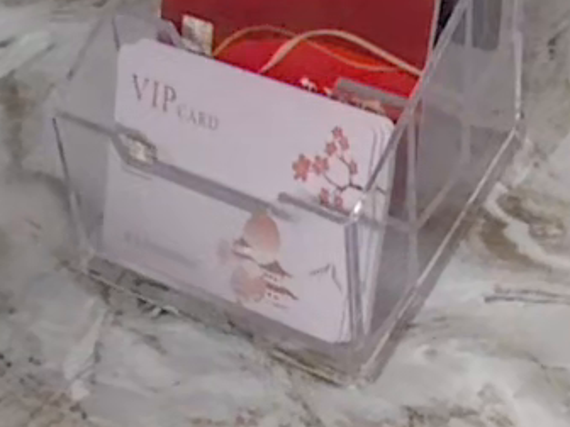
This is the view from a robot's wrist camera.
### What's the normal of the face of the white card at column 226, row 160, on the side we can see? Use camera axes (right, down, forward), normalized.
[-0.57, 0.05, -0.82]

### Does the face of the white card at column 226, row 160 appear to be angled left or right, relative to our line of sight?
Left.

